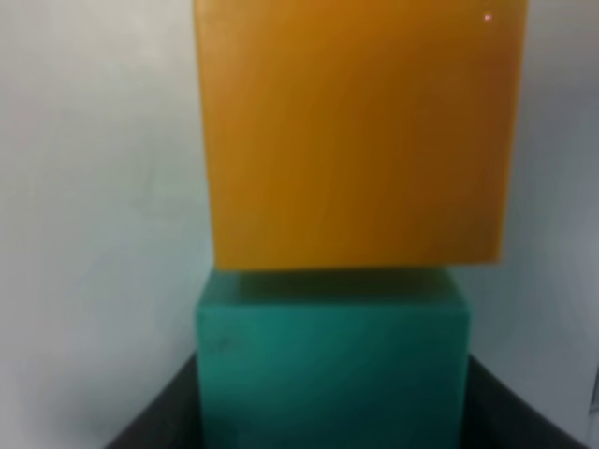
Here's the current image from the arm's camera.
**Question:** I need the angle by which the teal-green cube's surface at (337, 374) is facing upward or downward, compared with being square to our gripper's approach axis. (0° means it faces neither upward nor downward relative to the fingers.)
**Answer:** up by 7 degrees

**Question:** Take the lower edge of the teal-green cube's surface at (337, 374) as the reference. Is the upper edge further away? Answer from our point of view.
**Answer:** no

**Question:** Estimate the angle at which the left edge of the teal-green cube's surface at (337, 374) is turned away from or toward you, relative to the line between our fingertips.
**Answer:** away by 1 degree

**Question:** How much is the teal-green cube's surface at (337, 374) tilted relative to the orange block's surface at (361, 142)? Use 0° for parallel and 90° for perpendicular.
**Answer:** 6 degrees

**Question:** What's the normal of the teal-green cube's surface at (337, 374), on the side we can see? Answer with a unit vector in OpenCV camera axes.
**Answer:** [0.01, 0.28, -0.96]

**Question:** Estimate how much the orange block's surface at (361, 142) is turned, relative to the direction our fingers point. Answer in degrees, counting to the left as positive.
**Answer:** 1

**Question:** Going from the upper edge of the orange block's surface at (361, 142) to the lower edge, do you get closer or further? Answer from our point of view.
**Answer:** further

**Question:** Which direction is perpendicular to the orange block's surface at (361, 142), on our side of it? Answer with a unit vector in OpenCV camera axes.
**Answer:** [0.00, 0.37, -0.93]

